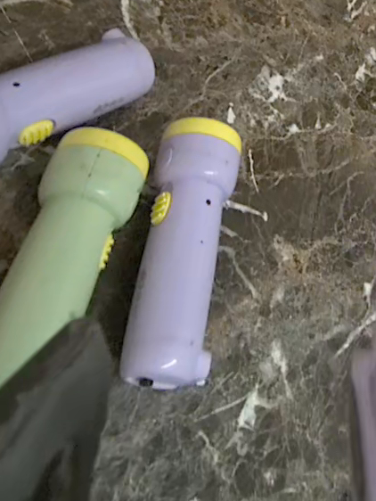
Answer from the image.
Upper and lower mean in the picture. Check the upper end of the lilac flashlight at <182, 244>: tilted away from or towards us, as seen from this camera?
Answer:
away
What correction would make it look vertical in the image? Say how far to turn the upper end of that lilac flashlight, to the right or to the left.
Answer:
turn it 10° left
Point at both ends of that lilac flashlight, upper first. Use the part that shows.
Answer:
<204, 118> and <158, 389>
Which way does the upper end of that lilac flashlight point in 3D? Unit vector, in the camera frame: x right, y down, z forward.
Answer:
(0.12, -0.95, 0.30)
